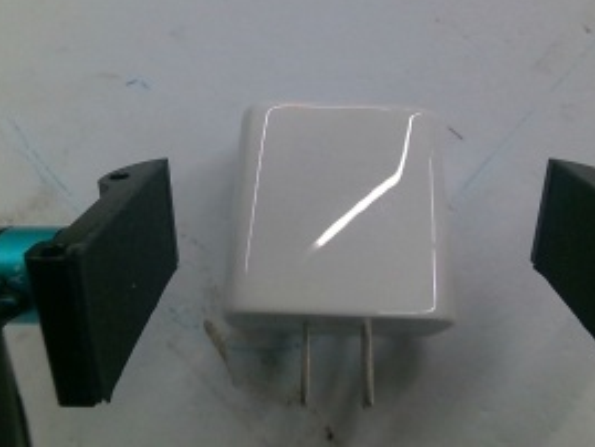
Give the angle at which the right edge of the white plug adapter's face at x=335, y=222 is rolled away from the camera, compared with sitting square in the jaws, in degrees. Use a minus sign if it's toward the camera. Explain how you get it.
Normal (right, down, forward): x=0.00, y=-0.34, z=-0.94
Line between the fingertips: x=1.00, y=0.00, z=-0.03
Result: 1

